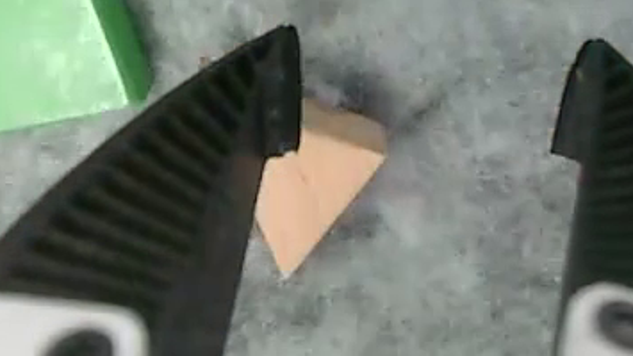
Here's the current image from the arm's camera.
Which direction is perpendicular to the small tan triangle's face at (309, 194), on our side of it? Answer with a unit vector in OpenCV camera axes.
[-0.07, 0.61, -0.79]
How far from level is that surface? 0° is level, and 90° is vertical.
1 deg
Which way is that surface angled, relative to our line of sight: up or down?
down
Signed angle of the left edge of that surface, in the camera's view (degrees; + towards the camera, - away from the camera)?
-6
